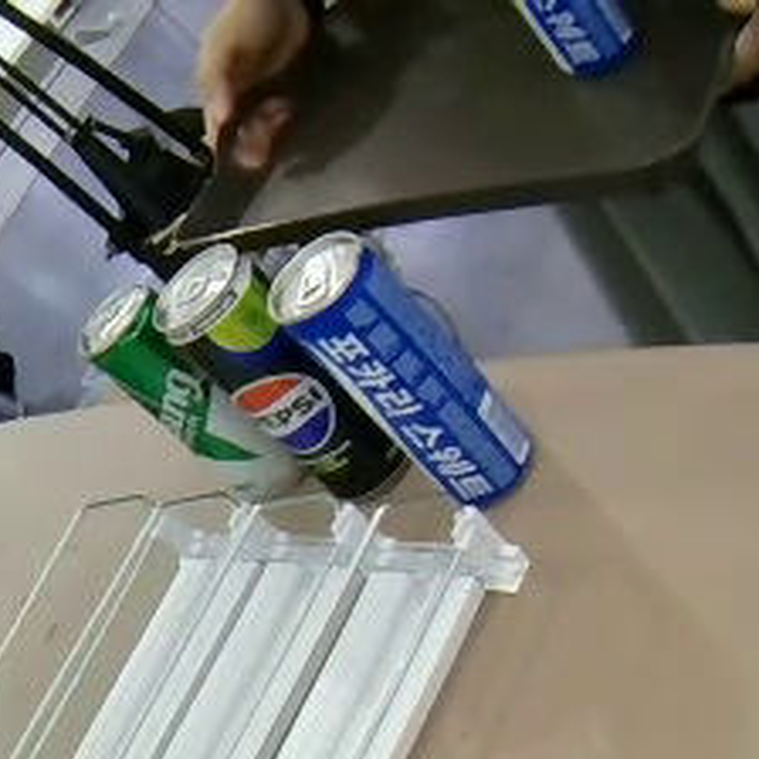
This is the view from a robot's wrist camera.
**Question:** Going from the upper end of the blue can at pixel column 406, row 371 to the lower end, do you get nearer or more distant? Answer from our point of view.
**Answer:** more distant

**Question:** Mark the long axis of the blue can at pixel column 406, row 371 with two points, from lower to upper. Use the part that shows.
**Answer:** column 509, row 494 and column 297, row 254

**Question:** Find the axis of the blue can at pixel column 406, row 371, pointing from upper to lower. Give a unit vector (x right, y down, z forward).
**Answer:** x=0.60, y=0.66, z=0.45

